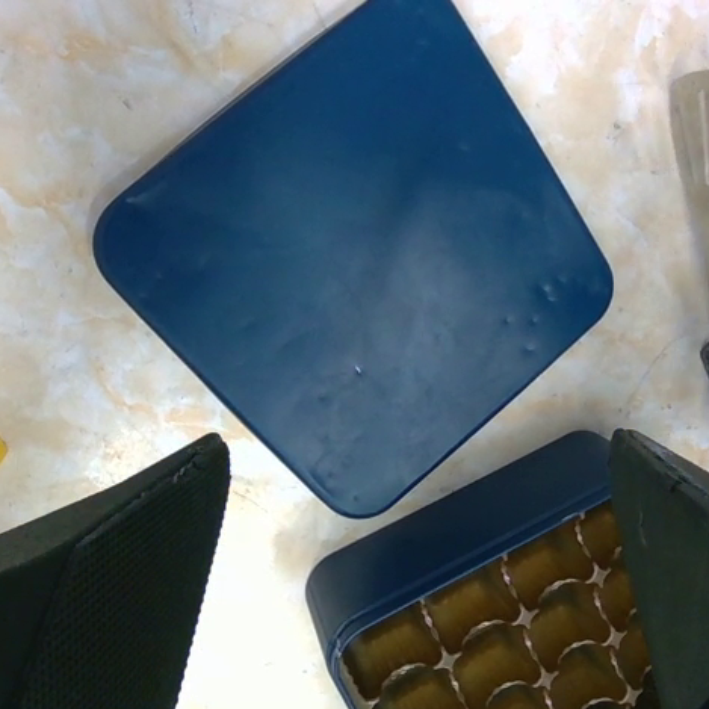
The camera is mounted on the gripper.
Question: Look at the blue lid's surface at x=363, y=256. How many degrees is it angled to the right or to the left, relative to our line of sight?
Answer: 15 deg right

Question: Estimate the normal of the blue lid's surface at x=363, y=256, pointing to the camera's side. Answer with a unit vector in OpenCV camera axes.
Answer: [0.24, 0.22, -0.94]

